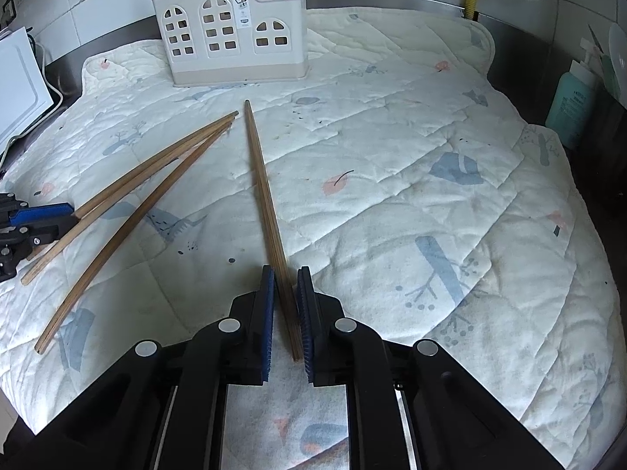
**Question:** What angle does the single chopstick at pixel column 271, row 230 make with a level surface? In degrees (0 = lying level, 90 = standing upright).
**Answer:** 1°

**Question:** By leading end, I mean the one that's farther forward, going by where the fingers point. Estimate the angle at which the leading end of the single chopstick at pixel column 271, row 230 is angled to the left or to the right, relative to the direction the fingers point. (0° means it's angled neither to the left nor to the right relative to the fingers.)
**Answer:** 13° left

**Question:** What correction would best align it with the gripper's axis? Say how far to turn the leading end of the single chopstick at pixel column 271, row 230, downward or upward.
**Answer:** turn it 31° down

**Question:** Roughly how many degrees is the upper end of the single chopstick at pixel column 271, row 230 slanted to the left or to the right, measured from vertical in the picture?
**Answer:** 12° left

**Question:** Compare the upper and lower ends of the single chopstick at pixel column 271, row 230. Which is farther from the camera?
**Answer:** upper

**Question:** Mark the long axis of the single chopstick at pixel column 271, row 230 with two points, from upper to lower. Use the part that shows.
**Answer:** column 245, row 100 and column 300, row 360

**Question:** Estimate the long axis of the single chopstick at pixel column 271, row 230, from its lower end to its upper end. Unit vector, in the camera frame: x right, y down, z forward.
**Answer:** [-0.26, -0.77, 0.58]

